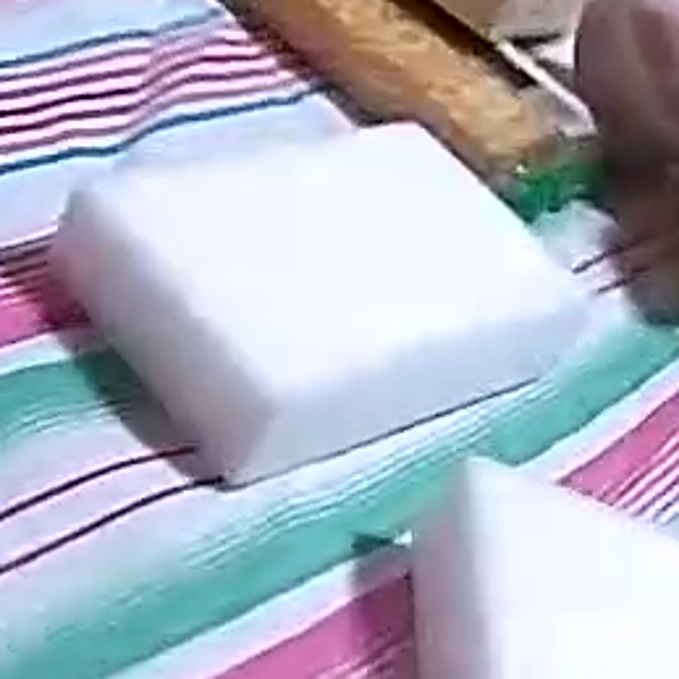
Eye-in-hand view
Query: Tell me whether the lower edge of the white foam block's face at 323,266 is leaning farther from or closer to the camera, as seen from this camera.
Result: Closer to the camera.
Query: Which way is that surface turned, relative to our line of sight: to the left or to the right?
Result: To the right.
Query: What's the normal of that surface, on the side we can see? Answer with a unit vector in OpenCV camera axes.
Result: (0.42, -0.70, -0.58)
